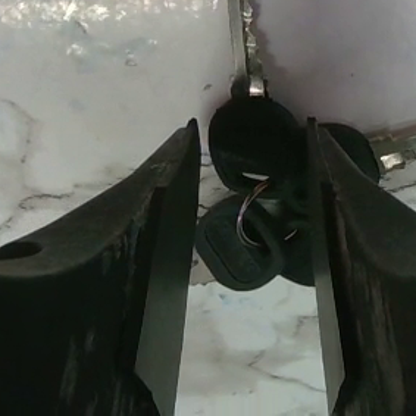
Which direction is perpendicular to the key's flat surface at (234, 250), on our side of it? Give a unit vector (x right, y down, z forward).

x=-0.35, y=0.49, z=-0.80

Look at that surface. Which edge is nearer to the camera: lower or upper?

Upper

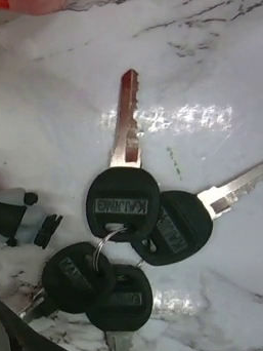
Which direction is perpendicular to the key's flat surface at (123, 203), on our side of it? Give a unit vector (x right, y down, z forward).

x=-0.12, y=-0.02, z=-0.99

